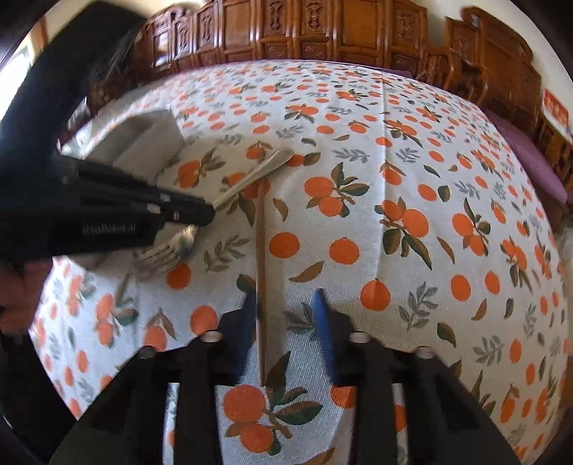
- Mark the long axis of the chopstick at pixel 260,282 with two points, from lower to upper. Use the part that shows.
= 263,385 and 261,177
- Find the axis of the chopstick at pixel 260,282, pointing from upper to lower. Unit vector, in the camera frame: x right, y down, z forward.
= (0.06, 0.82, -0.56)
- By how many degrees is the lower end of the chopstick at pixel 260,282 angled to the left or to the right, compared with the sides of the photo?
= 1 deg right
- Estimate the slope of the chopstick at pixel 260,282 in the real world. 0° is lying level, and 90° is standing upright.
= 0 deg
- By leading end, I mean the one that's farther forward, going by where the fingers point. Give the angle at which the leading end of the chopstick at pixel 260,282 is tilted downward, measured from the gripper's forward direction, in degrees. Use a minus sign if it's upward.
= -43
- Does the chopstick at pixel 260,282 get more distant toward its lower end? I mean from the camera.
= No
